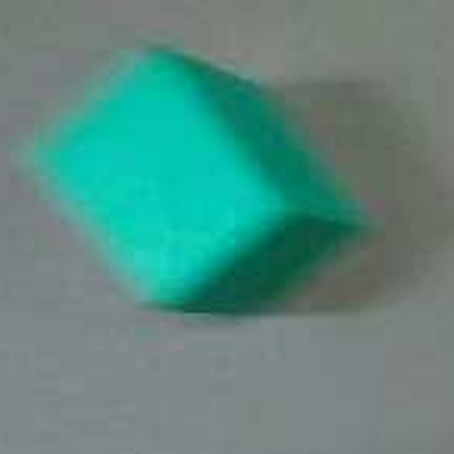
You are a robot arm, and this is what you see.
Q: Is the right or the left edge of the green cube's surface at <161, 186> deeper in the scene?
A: Left
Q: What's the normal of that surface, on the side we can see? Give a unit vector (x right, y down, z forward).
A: [-0.50, -0.04, -0.87]
